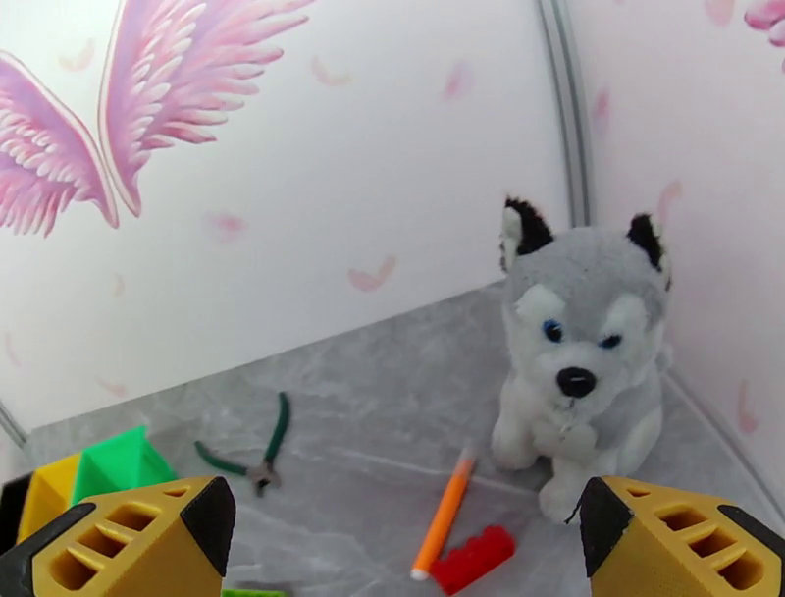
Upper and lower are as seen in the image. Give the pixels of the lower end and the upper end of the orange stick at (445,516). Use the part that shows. (417,580) and (471,449)
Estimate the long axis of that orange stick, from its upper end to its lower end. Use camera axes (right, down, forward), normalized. (-0.40, 0.56, -0.72)
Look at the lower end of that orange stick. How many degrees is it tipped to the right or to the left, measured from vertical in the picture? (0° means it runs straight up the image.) 22° left
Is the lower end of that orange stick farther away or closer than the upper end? Closer
